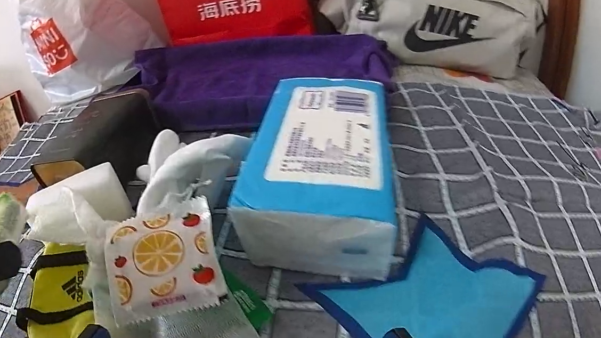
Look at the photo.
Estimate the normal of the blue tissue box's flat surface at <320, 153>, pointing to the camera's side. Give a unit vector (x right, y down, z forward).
(-0.07, -0.75, -0.66)
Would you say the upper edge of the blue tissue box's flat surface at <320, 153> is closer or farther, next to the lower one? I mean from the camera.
Farther
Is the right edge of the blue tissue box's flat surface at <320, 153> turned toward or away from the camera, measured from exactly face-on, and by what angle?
Toward the camera by 2°
